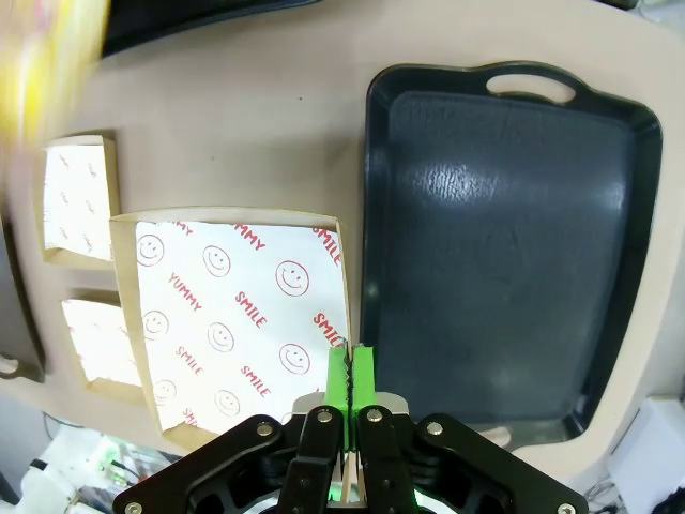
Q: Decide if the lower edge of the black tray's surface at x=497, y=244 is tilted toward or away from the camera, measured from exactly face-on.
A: away
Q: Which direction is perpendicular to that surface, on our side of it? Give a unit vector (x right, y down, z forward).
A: (-0.09, 0.31, -0.95)
